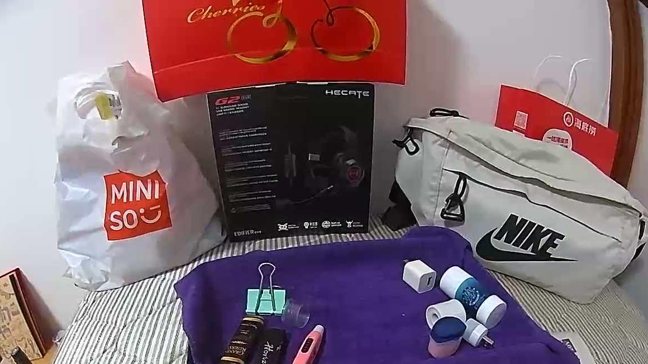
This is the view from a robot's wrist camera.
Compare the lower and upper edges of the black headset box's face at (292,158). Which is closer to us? Upper.
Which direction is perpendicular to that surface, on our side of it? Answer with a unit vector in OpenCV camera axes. (0.13, 0.30, -0.94)
